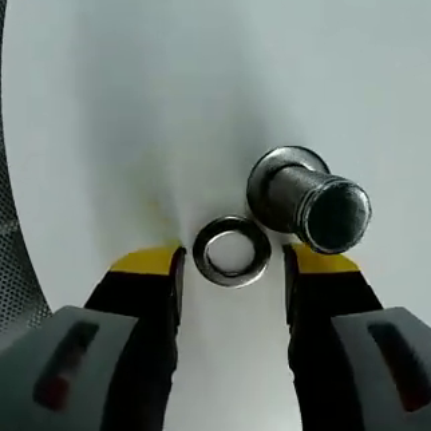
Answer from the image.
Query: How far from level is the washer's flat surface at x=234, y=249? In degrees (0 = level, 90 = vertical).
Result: 2°
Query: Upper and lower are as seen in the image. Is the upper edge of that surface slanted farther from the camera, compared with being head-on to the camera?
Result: no
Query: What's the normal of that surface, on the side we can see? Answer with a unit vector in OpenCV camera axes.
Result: [0.01, 0.20, -0.98]
